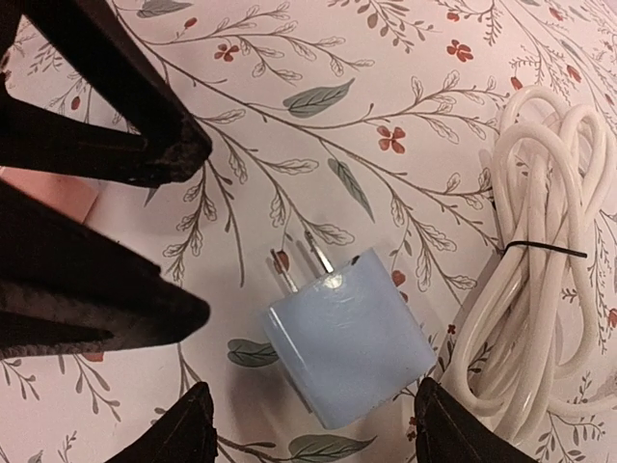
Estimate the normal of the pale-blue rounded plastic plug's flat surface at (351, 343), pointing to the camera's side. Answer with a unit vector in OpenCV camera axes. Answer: x=0.03, y=-0.22, z=-0.98
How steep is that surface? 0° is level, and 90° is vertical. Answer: 2 deg
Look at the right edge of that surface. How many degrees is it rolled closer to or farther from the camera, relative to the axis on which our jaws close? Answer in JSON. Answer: {"direction": "farther", "degrees": 3}
